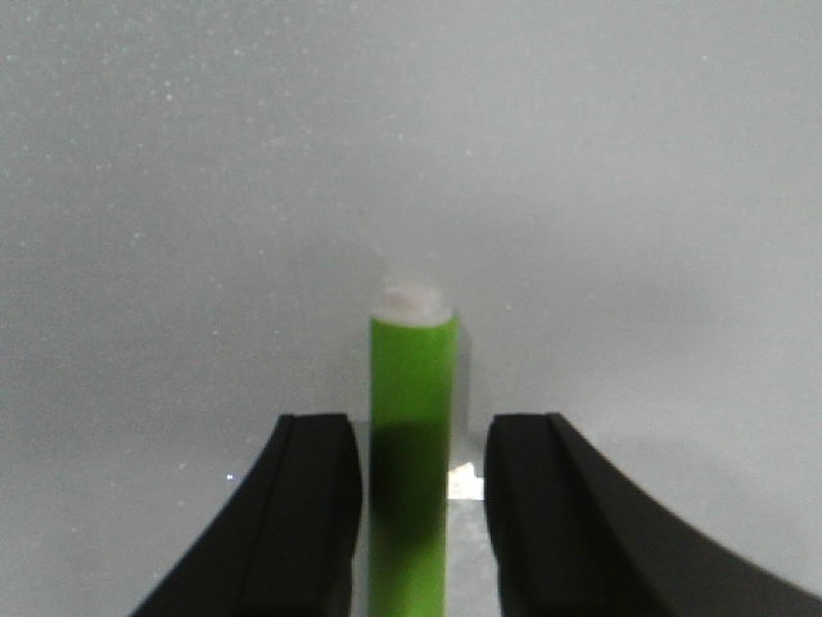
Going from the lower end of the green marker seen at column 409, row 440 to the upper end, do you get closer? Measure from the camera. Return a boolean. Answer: true
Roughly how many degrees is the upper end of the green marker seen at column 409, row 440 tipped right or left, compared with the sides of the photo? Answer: 1 degree right
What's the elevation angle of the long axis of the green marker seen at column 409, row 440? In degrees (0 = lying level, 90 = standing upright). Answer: 3 degrees
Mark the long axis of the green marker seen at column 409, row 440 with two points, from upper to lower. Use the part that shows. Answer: column 410, row 284 and column 407, row 616
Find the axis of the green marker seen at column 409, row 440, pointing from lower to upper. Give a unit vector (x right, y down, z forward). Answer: x=0.01, y=-0.97, z=-0.24
